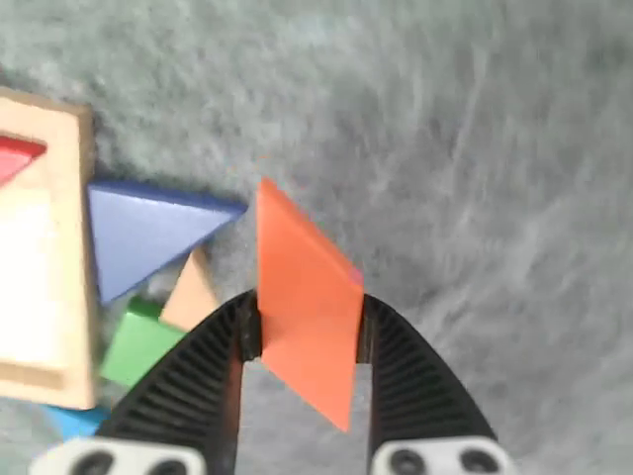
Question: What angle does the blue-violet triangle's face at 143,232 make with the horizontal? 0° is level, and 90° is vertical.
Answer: 1°.

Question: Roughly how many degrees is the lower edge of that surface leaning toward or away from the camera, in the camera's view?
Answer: 30° away.

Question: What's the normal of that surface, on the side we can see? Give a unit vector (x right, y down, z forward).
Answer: x=-0.06, y=0.47, z=-0.88

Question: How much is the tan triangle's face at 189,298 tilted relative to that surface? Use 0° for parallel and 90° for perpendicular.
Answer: 3°.

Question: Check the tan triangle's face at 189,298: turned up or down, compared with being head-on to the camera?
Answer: Down.

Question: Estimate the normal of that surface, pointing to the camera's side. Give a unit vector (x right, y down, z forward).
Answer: x=-0.04, y=0.52, z=-0.86

